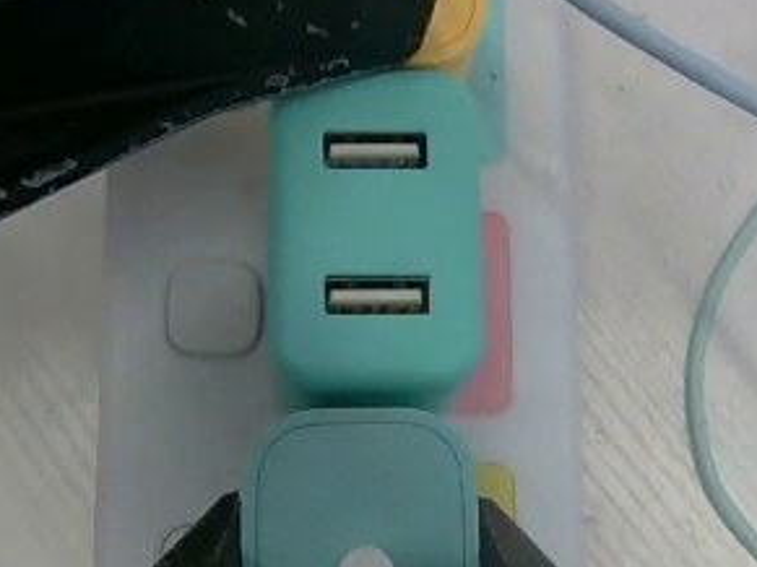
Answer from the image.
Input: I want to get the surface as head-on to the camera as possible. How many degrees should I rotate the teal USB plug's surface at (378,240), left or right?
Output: 0°.
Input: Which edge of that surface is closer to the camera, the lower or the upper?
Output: The lower edge.
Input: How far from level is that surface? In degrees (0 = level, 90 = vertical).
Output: 3°.
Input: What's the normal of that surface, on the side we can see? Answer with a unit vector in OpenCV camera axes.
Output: x=0.00, y=-0.18, z=-0.98
